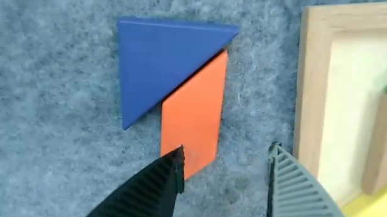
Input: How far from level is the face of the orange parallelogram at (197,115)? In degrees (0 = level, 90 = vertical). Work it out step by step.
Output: Normal (right, down, forward): x=-0.06, y=0.37, z=-0.93
Up: x=-0.05, y=0.36, z=-0.93
Result: 1°
